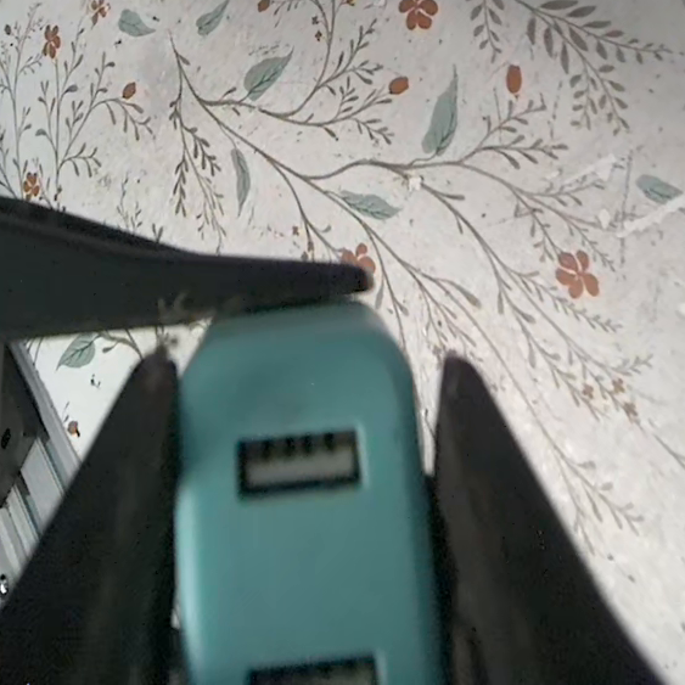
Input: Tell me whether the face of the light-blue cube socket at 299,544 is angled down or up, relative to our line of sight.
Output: Down
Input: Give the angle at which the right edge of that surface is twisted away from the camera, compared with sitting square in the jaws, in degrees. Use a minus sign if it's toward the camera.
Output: 4
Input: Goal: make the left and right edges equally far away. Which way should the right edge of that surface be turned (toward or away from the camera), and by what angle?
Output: Turn it 4° toward the camera
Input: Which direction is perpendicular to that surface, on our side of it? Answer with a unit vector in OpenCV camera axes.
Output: x=0.11, y=0.10, z=-0.99
